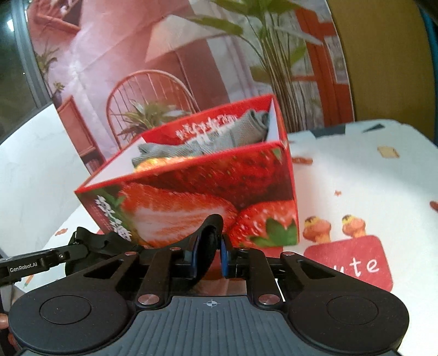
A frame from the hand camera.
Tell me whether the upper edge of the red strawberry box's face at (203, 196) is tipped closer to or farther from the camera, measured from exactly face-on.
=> Closer to the camera.
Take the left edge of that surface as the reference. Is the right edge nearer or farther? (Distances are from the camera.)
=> Nearer.
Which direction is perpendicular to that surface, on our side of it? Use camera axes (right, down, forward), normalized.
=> [-0.21, 0.54, -0.81]
